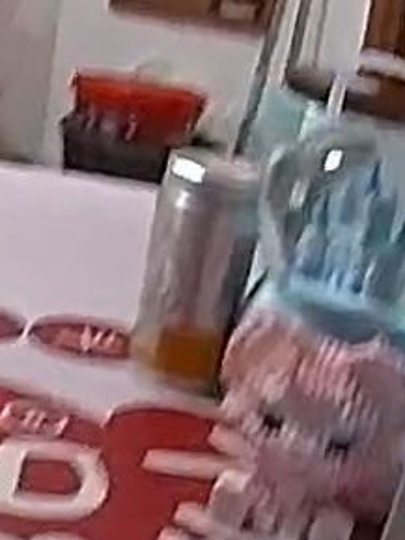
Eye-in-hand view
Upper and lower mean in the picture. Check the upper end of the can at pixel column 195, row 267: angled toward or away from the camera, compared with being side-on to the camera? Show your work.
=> Ends: upper column 218, row 151; lower column 171, row 383
Axis, lower to upper (right, down, forward): (0.20, -0.94, -0.28)
Result: toward the camera
